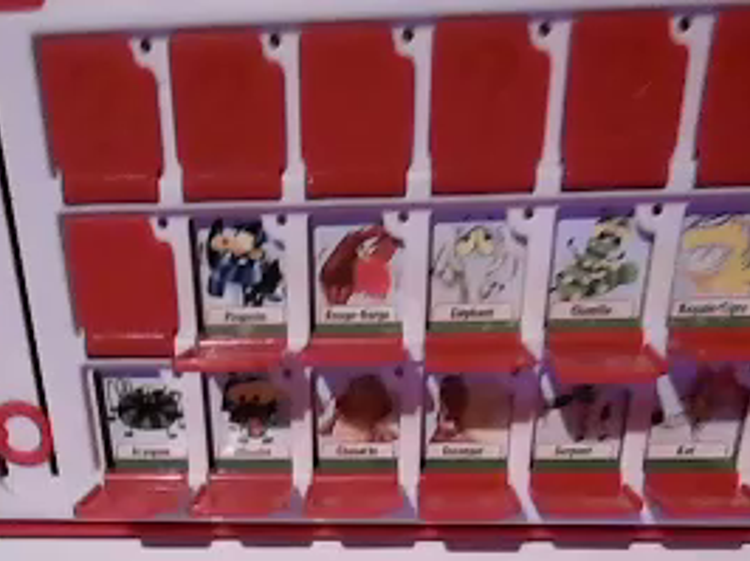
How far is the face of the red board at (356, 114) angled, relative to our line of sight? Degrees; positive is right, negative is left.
-2
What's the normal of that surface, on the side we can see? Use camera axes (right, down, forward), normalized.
[-0.01, 0.24, -0.97]
